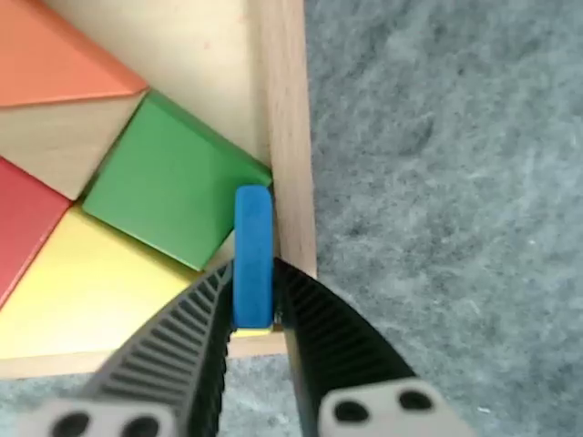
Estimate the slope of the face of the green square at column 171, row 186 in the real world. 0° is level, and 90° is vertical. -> 1°.
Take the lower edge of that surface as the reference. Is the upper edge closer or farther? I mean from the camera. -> Closer.
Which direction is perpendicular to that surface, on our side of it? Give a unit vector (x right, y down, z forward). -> [0.05, 0.45, -0.89]
